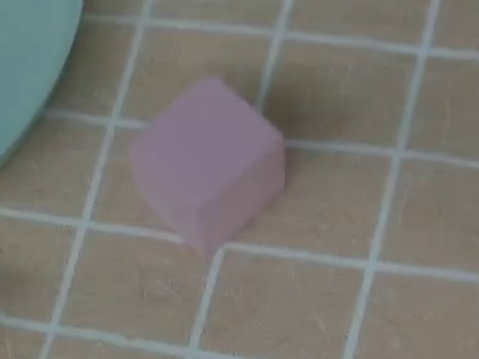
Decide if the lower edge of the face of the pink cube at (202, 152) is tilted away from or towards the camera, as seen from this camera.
towards

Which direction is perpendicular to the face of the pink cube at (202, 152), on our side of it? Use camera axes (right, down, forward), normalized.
x=-0.05, y=-0.50, z=-0.86

